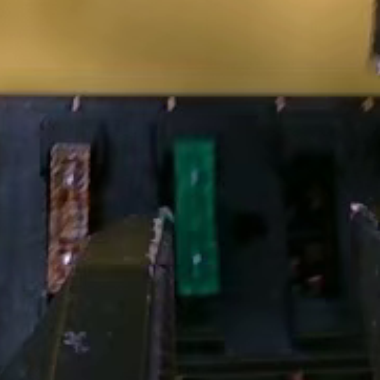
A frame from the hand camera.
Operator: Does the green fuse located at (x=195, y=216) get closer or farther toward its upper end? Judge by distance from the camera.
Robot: farther
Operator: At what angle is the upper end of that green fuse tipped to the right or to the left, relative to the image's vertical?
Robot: 2 degrees to the left
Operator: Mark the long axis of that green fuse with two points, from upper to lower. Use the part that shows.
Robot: (x=192, y=139) and (x=198, y=295)
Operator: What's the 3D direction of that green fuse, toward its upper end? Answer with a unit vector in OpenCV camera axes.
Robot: x=-0.04, y=-0.97, z=0.23
